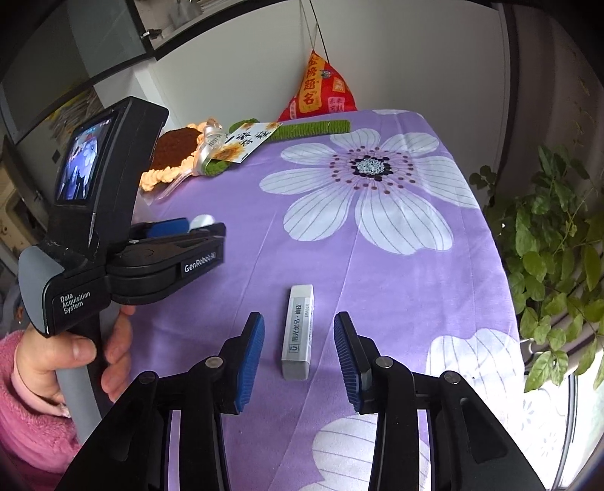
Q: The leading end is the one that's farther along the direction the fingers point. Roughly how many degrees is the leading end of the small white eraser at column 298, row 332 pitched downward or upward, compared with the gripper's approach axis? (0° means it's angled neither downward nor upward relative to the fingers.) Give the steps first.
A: Ends: upper column 303, row 284; lower column 293, row 380
Axis, lower to upper (right, down, forward): [0.09, -0.76, 0.64]
Fingers: [-0.01, -0.20, 0.98]
Result: up by 38°
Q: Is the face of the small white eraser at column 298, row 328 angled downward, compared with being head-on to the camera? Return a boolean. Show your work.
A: Normal (right, down, forward): [-0.23, -0.66, -0.71]
Result: false
